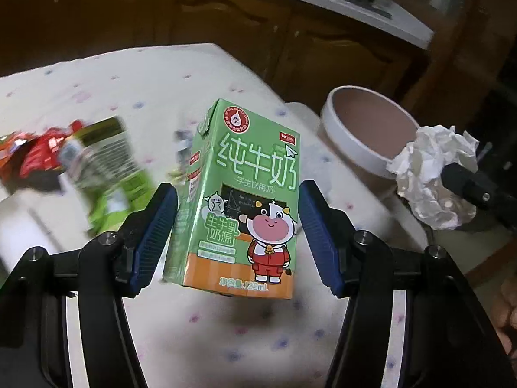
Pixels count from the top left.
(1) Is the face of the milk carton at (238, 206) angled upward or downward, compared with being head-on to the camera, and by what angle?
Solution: 18° upward
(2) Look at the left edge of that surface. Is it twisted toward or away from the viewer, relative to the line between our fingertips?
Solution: Toward the viewer
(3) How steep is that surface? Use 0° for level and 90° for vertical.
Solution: 19°
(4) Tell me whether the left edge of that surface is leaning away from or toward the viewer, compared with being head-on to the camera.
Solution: Toward the viewer
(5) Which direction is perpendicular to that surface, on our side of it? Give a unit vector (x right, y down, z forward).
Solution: (0.48, -0.32, -0.82)
